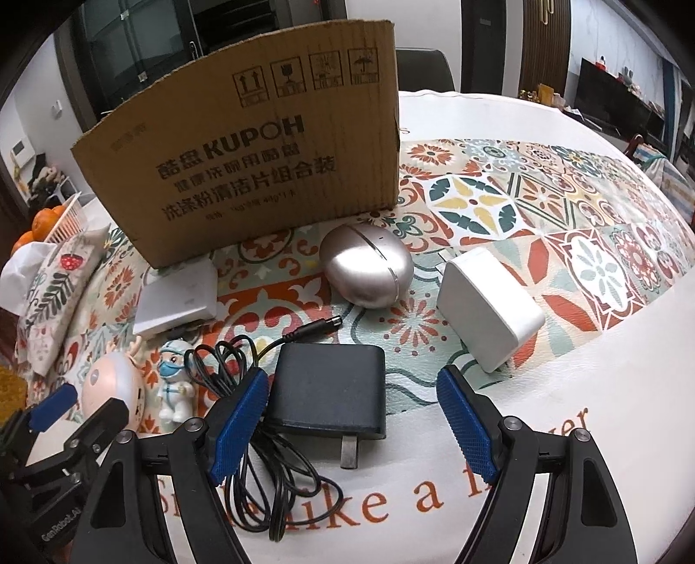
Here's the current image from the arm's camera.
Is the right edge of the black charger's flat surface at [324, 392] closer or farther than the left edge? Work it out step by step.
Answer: Normal (right, down, forward): x=-0.12, y=-0.66, z=-0.74
Result: closer
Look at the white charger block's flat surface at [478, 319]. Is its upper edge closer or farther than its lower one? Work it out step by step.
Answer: Normal (right, down, forward): x=-0.89, y=0.42, z=-0.19
Result: closer
